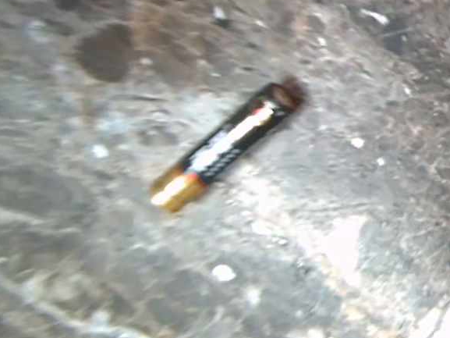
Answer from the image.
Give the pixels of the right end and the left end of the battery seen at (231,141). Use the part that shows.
(297,83) and (156,207)
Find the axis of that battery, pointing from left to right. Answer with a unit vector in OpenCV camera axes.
(0.66, -0.60, -0.45)
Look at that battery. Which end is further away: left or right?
the left end
